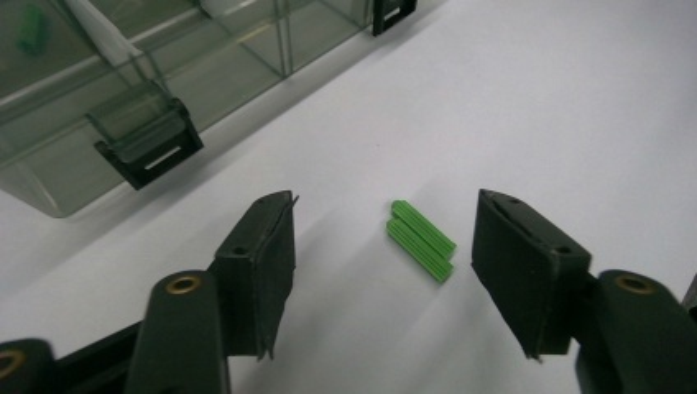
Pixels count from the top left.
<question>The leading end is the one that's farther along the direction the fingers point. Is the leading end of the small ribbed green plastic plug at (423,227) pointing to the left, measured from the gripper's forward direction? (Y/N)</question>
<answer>Y</answer>
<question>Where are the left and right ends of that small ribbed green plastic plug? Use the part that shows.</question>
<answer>(394,202) and (453,254)</answer>
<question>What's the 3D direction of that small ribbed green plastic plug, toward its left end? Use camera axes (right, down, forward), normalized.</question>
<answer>[-0.70, -0.64, 0.32]</answer>
